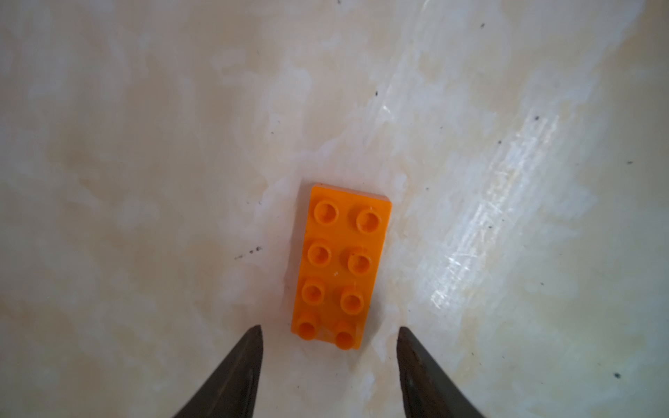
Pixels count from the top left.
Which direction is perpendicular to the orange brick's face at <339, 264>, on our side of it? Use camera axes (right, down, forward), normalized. x=-0.10, y=0.22, z=-0.97
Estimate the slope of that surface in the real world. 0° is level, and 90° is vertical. 1 degree
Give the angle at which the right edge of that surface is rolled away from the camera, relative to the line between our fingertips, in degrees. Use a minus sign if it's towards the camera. -7
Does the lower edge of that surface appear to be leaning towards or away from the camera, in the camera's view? away from the camera
